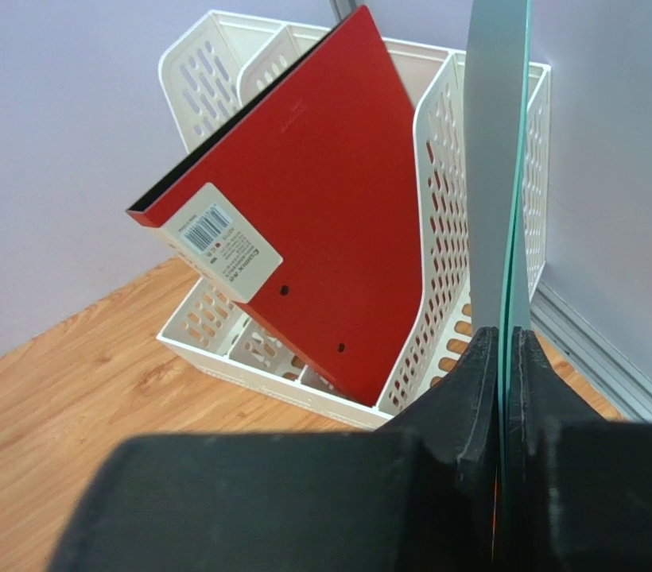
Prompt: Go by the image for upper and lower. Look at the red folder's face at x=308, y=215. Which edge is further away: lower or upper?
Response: Lower.

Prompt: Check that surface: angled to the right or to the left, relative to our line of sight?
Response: Right.

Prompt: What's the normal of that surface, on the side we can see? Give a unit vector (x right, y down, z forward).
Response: x=0.66, y=0.20, z=-0.72

